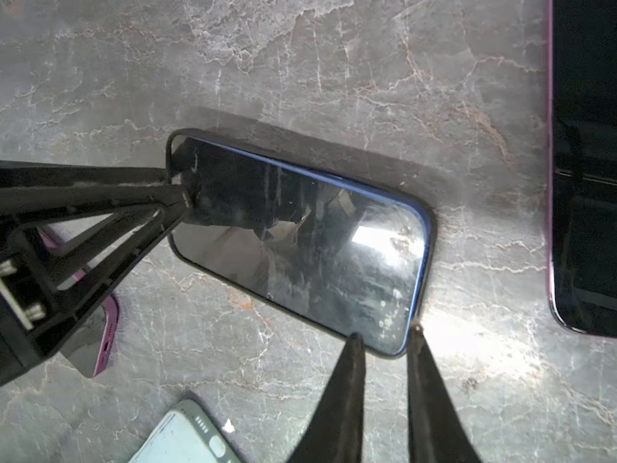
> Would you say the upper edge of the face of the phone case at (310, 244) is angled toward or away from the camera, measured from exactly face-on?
Toward the camera
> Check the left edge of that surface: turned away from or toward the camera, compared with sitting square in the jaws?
Away from the camera
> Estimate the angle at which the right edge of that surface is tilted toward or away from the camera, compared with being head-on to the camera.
Toward the camera by 35 degrees
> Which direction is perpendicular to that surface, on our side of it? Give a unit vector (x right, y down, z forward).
[-0.54, 0.32, -0.78]
